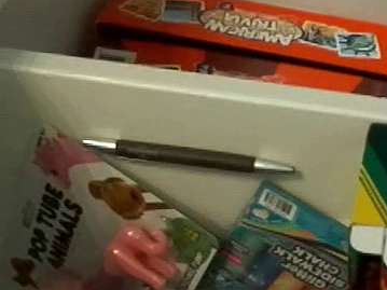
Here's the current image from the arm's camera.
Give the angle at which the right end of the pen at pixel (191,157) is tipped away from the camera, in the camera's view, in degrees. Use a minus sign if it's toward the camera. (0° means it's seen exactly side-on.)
-14
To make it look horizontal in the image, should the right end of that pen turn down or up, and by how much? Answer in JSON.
{"turn": "up", "degrees": 7}
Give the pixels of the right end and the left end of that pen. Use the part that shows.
(295,170) and (82,143)
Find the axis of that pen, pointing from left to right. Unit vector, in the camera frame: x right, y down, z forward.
x=0.96, y=0.11, z=-0.24
